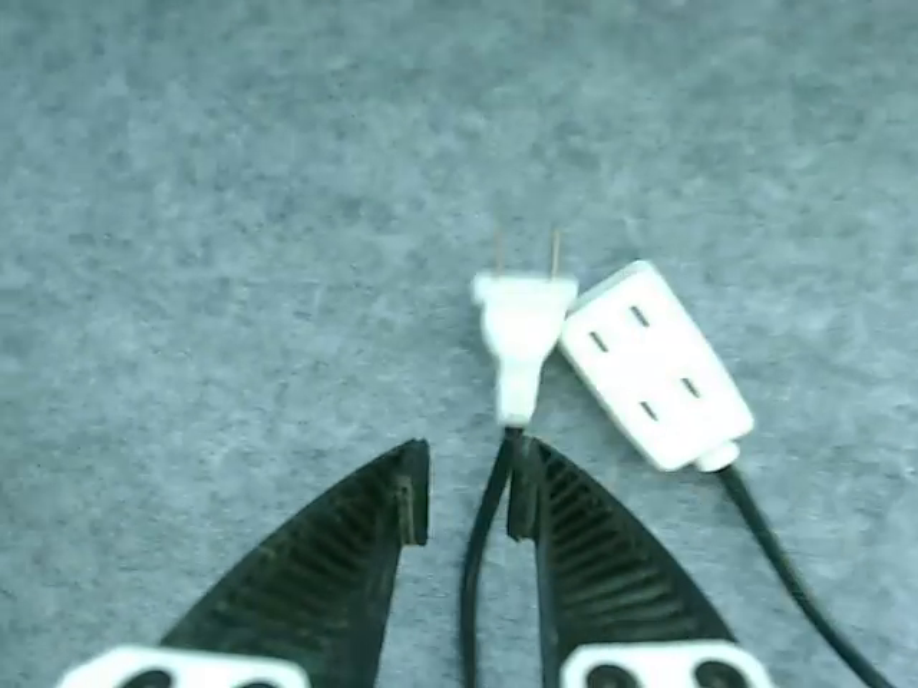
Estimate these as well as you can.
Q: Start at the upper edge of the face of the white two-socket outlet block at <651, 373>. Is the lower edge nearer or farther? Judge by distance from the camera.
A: farther
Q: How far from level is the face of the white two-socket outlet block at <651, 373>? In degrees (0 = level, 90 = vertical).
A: 2°
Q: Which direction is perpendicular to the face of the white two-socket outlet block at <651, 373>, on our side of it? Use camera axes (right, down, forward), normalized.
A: (-0.13, 0.17, -0.98)
